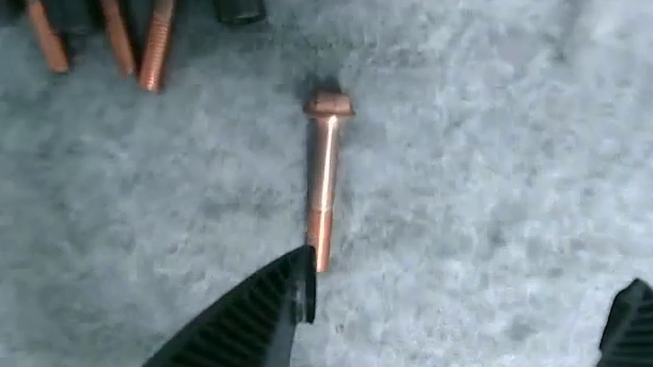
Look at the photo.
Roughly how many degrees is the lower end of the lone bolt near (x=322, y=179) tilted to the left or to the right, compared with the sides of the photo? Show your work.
Ends: lower (x=316, y=271); upper (x=327, y=88)
Result: 4° to the left
